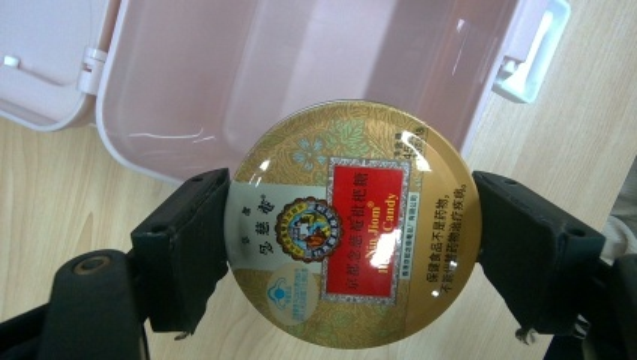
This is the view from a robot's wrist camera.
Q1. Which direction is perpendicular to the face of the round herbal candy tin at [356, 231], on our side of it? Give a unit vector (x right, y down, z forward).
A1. (-0.05, 0.15, -0.99)

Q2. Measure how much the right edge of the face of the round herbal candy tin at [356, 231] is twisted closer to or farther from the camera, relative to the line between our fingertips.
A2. 3 deg closer

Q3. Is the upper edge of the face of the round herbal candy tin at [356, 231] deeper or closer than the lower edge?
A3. closer

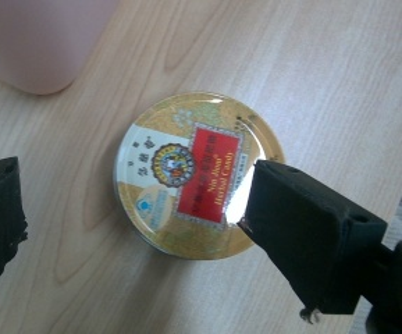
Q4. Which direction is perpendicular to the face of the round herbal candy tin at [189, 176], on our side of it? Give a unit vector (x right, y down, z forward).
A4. (0.26, -0.15, -0.95)

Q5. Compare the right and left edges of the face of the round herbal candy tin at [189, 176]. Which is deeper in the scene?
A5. right

